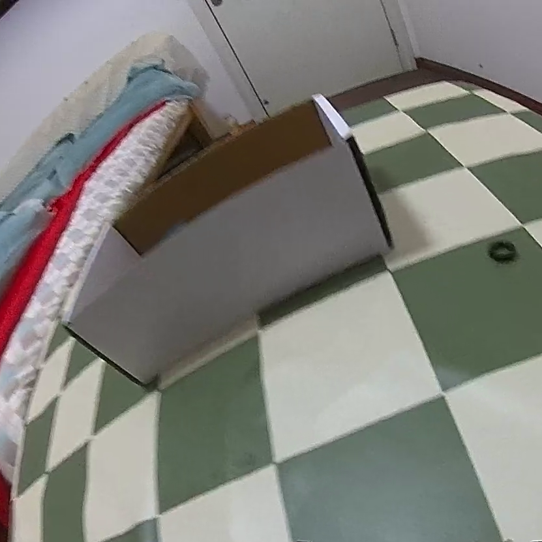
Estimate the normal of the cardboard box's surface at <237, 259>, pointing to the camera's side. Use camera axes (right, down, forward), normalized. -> (0.10, 0.56, -0.82)
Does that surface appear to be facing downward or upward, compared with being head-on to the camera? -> downward
